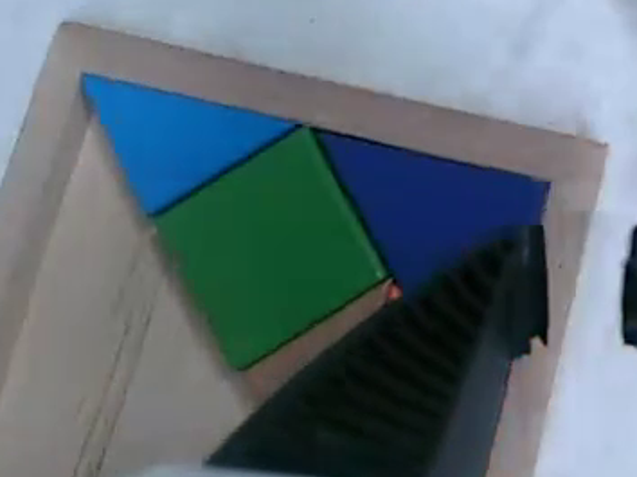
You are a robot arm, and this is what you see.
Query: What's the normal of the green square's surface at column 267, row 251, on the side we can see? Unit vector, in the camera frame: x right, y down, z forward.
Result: [-0.38, 0.00, -0.93]
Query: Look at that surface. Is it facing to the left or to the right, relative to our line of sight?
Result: Left
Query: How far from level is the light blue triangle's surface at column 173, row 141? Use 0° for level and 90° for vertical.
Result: 2 degrees
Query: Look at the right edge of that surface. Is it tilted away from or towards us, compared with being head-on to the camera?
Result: Towards
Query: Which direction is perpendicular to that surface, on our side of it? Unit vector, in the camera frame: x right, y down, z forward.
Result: [-0.38, -0.01, -0.92]
